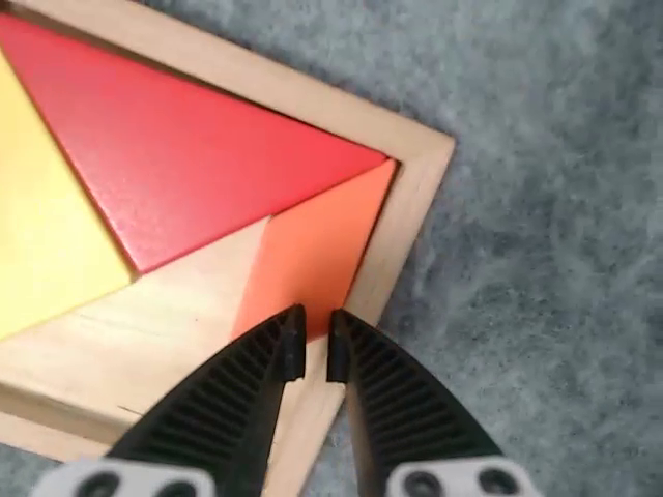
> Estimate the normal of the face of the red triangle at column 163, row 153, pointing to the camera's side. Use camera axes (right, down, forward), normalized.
x=-0.02, y=0.23, z=-0.97
